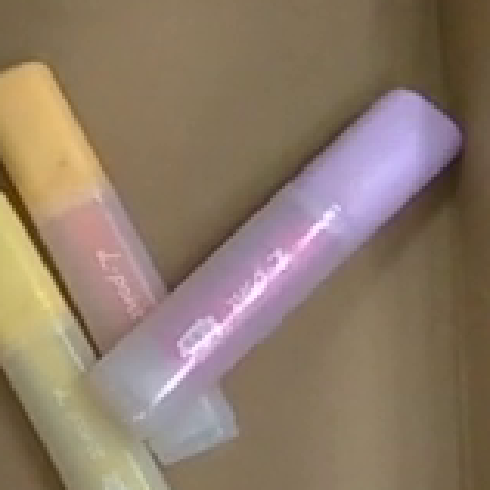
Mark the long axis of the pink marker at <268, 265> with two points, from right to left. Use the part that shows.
<440, 111> and <110, 408>
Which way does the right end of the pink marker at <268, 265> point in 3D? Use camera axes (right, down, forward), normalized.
(0.69, -0.68, 0.26)
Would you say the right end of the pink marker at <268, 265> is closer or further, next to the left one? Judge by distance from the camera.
further
